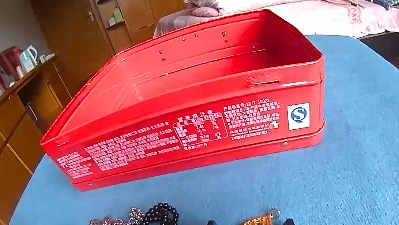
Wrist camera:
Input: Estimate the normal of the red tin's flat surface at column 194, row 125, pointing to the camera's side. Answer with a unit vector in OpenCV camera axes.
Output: x=-0.08, y=0.54, z=-0.84
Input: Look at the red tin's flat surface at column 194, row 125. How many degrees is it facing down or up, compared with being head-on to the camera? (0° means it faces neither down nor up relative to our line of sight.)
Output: down by 36°
